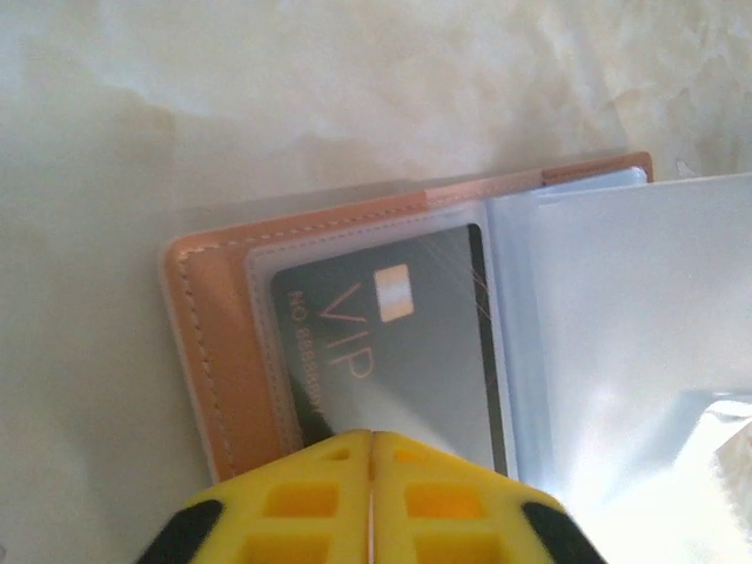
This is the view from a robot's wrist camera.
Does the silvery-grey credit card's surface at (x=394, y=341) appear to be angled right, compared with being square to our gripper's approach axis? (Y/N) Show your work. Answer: Normal (right, down, forward): [0.58, 0.05, -0.81]
Fingers: [-0.01, -0.43, 0.90]
Result: Y
